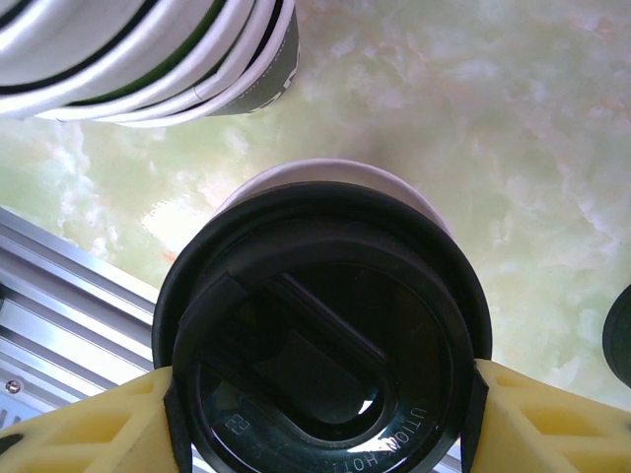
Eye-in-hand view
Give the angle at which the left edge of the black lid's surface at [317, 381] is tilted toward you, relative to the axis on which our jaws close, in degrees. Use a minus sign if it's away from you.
3

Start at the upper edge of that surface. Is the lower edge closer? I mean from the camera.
no

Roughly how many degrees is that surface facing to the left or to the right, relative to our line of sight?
3 degrees to the right

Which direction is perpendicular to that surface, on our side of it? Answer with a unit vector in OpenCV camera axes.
(0.04, 0.20, -0.98)

